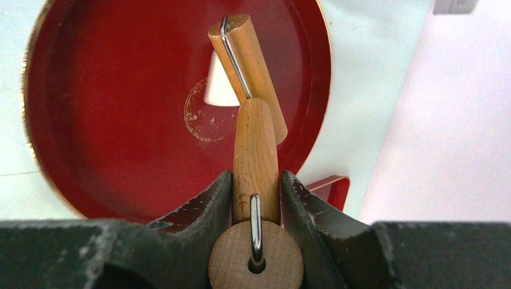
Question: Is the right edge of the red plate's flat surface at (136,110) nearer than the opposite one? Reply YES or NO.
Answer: NO

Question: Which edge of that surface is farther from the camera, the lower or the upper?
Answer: the lower edge

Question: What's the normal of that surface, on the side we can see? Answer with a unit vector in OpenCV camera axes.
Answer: x=0.59, y=0.37, z=-0.72

